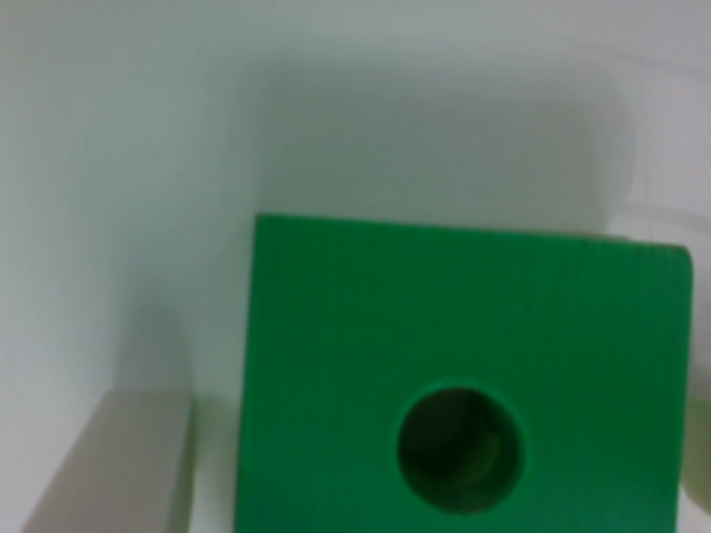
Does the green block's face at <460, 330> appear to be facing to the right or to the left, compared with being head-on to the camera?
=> Right
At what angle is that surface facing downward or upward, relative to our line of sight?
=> Down by 8 deg
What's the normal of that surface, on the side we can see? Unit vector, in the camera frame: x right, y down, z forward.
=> (0.12, 0.07, -0.99)
